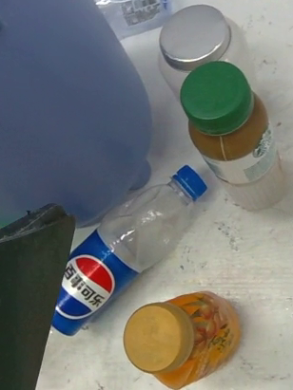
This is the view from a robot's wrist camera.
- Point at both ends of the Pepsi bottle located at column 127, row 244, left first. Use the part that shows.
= column 49, row 321 and column 198, row 175
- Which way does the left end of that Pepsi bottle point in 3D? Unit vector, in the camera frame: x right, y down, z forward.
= [-0.71, 0.68, -0.17]
